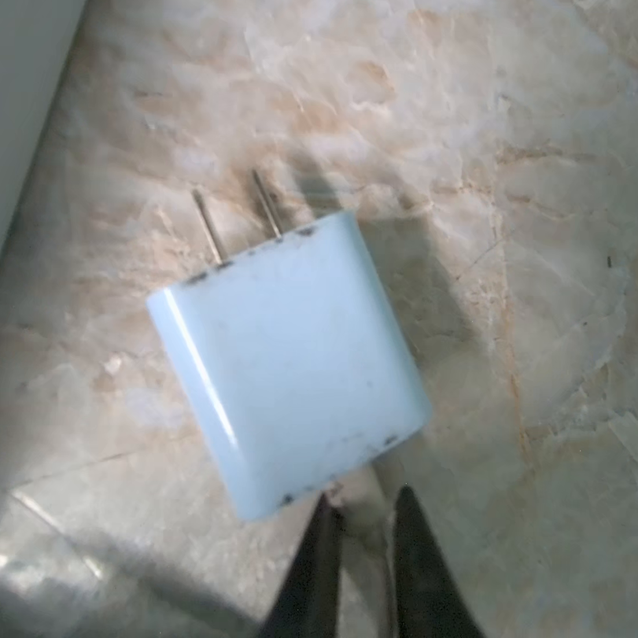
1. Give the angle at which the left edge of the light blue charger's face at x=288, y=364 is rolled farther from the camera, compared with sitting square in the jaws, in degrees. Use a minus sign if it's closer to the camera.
-13
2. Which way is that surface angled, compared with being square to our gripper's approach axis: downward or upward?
Up.
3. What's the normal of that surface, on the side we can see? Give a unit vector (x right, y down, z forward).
x=0.13, y=0.06, z=-0.99
